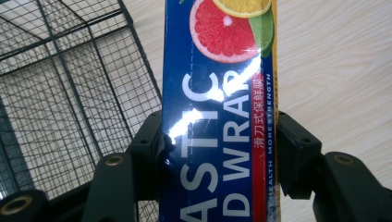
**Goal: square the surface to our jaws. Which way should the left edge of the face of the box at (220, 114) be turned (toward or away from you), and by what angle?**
turn it toward me by 5°

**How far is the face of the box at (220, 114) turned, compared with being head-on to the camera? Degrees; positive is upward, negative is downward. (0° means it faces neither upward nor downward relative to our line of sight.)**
6

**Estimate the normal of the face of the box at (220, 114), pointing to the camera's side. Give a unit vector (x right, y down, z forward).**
(-0.09, -0.12, -0.99)

